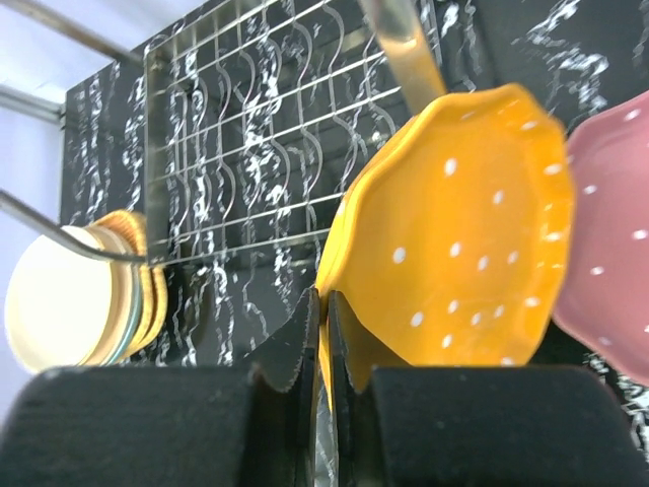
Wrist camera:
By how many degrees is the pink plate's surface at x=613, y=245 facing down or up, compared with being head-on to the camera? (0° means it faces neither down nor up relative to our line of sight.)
Up by 8°
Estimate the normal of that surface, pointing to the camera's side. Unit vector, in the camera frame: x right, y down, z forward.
(-0.47, -0.14, -0.87)
